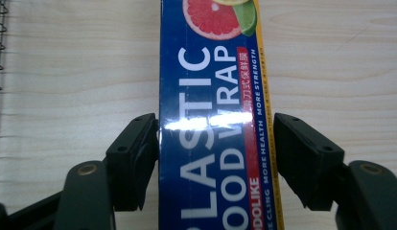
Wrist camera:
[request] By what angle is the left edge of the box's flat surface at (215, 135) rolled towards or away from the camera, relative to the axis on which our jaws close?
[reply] Towards by 4 degrees
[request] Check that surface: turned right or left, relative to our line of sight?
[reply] Right
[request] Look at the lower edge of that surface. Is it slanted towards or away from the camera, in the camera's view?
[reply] Towards
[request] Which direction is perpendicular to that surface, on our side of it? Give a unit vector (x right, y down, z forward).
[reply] (0.08, -0.25, -0.96)
